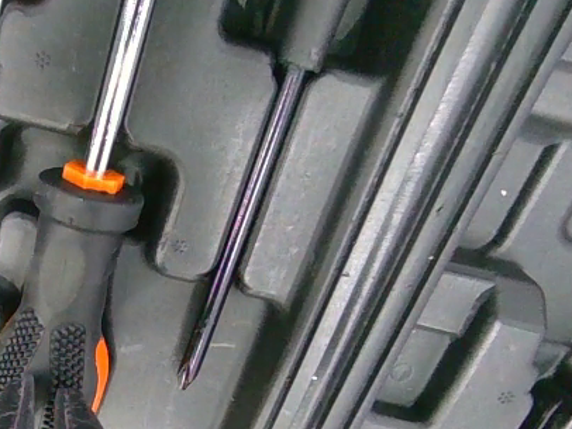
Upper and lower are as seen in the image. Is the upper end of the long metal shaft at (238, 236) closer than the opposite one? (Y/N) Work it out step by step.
Ends: upper (299, 67); lower (183, 388)
Axis, lower to upper (right, down, forward): (0.32, -0.91, -0.25)
Result: Y
